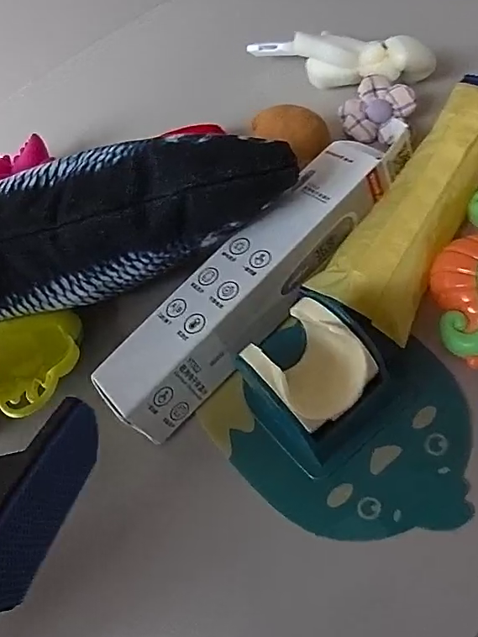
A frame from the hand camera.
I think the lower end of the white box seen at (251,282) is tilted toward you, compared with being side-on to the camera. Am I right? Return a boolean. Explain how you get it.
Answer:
Ends: lower (119,417); upper (385,146)
Axis, upper to lower (right, down, forward): (-0.68, 0.71, -0.16)
Result: true
